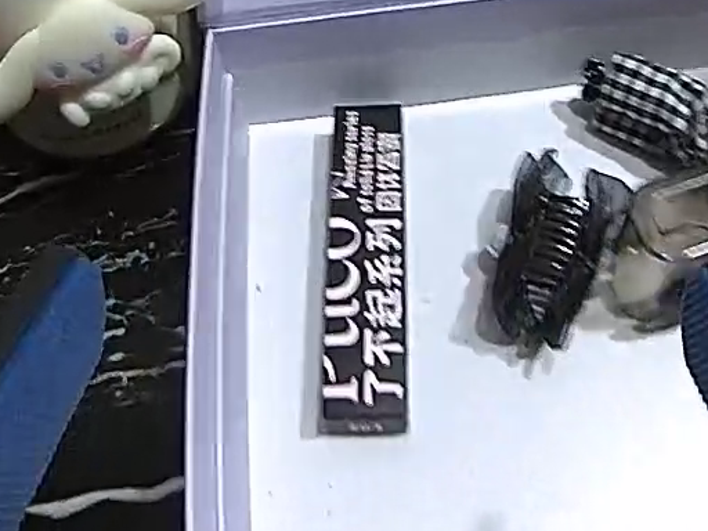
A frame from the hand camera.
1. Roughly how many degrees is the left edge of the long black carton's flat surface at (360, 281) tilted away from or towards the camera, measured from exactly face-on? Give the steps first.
Normal (right, down, forward): [-0.10, -0.45, -0.89]
Result: Away by 6°.
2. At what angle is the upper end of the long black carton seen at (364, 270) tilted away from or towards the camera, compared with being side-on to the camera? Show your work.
Ends: upper (366, 105); lower (362, 435)
Axis, lower to upper (right, down, forward): [0.02, -0.89, 0.45]
Result: Away by 28°.
